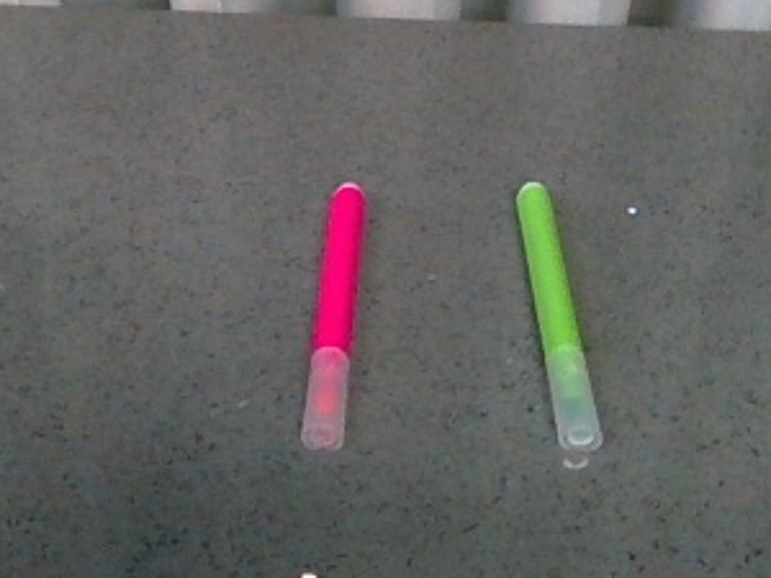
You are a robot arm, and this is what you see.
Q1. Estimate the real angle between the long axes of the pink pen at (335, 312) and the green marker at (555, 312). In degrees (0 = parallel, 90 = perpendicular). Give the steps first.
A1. Ends: upper (350, 183); lower (320, 450)
Axis, lower to upper (right, down, forward): (0.06, -0.74, 0.67)
Other ends: upper (528, 183); lower (583, 451)
Other axis, lower to upper: (-0.01, -0.74, 0.67)
Result: 4 degrees

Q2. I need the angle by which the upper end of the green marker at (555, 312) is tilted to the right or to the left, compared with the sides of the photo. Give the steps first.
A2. Ends: upper (528, 183); lower (583, 451)
Result: 12 degrees to the left

